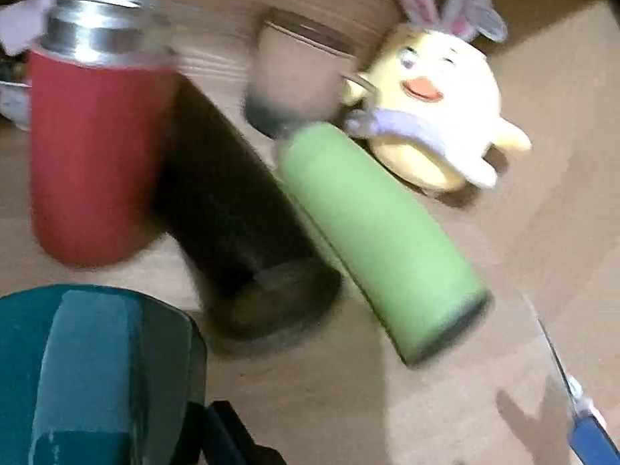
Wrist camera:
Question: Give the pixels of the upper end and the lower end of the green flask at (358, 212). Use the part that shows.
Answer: (247, 90) and (445, 350)

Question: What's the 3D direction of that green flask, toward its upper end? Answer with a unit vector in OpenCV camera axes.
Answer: [-0.49, -0.70, 0.53]

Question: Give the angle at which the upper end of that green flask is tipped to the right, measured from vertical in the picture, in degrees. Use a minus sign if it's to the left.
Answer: -37

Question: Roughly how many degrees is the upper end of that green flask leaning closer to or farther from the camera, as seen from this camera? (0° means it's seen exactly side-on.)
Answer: Farther by 35 deg.

